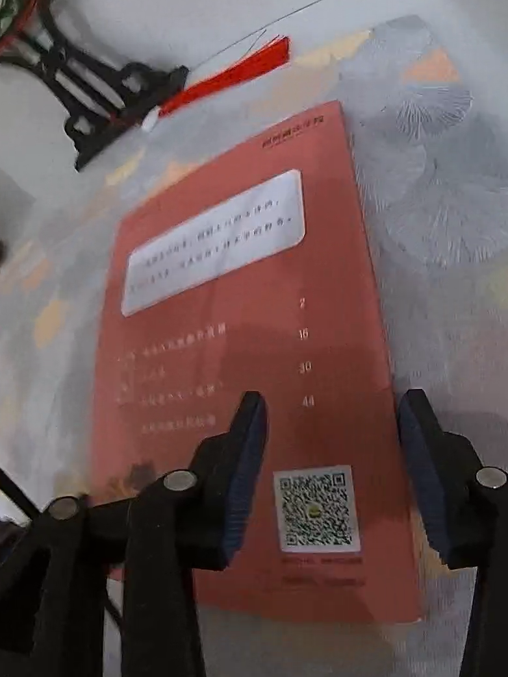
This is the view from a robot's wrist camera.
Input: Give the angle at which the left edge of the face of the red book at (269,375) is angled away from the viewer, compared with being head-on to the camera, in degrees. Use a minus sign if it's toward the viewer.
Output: 34
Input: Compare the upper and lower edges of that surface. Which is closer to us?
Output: Lower
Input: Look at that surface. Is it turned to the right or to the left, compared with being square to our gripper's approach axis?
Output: Left
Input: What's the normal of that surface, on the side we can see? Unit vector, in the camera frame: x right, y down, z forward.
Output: [-0.58, -0.28, -0.77]
